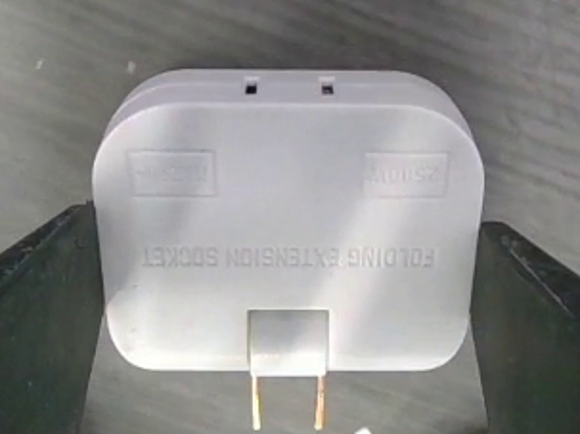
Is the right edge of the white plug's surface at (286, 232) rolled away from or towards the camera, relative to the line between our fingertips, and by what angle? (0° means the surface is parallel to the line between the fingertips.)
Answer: 0°.
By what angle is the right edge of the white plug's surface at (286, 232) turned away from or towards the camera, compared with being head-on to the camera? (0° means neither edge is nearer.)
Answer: 1° towards.
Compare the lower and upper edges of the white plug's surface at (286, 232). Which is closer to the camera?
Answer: Upper.
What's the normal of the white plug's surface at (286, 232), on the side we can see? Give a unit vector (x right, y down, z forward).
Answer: [-0.02, 0.39, -0.92]
